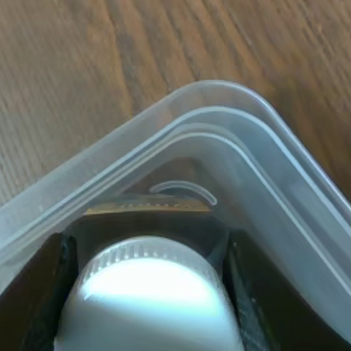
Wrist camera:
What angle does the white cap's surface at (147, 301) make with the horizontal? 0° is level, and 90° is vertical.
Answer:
9 degrees
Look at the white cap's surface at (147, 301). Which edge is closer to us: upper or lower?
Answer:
upper
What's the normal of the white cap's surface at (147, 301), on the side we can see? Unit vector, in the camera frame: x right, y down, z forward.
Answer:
x=0.05, y=0.12, z=-0.99
